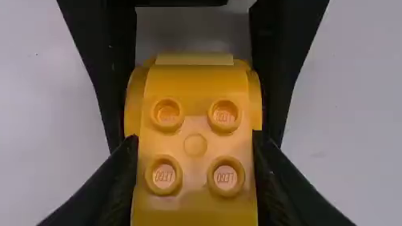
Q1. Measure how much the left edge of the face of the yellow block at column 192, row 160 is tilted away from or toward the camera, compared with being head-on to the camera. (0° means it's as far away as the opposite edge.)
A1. Away from the camera by 2°.

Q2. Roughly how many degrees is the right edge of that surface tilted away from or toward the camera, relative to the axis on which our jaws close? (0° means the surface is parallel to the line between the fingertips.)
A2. Toward the camera by 1°.

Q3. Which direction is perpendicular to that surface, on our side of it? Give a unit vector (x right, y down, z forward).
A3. x=0.00, y=-0.27, z=-0.96

